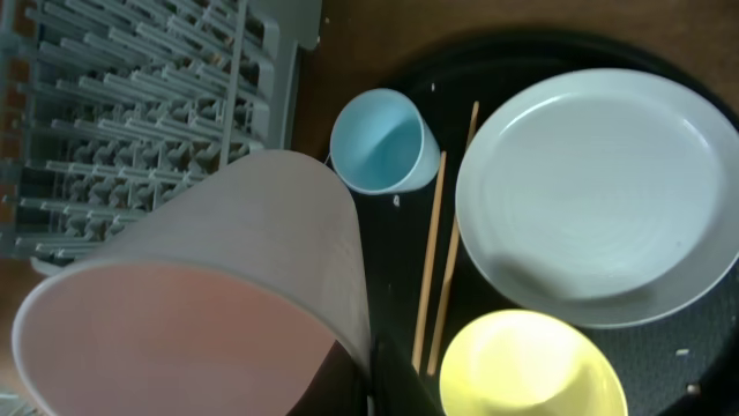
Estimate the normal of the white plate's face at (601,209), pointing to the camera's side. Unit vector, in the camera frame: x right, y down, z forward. (-0.44, -0.05, -0.89)
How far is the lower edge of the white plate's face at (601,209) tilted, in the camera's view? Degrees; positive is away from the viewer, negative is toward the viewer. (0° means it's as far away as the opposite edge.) -3
